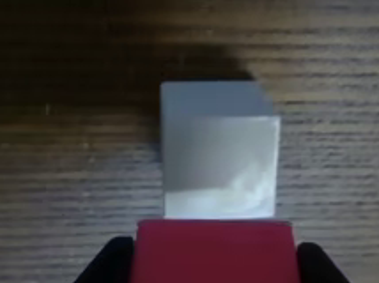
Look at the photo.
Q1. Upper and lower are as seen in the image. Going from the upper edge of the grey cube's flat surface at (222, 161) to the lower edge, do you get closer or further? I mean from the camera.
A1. further

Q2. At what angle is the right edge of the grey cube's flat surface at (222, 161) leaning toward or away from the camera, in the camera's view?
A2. 5 degrees away from the camera

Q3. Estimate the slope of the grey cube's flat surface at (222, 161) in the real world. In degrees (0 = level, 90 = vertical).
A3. 4 degrees

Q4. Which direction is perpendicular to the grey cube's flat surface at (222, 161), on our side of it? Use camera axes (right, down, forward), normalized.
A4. (0.03, 0.35, -0.94)

